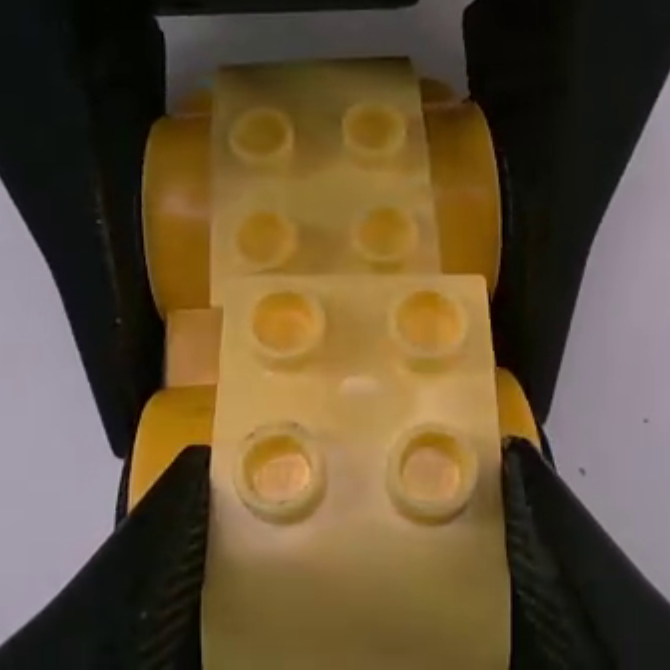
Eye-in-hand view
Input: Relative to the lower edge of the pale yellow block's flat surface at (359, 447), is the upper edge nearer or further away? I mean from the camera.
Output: further away
